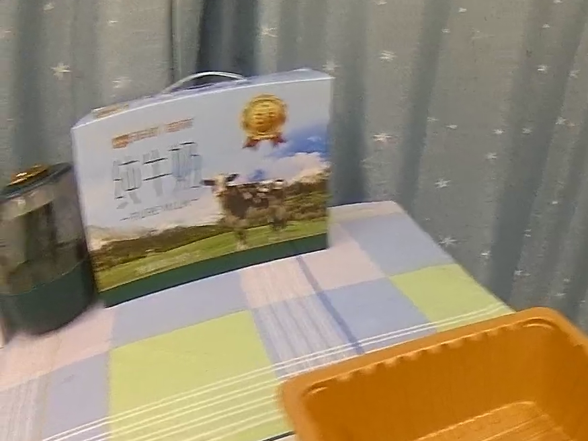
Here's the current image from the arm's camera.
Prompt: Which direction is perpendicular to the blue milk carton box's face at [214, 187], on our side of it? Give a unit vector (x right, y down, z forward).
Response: [0.22, 0.30, -0.93]

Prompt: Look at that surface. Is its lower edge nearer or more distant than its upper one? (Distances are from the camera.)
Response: more distant

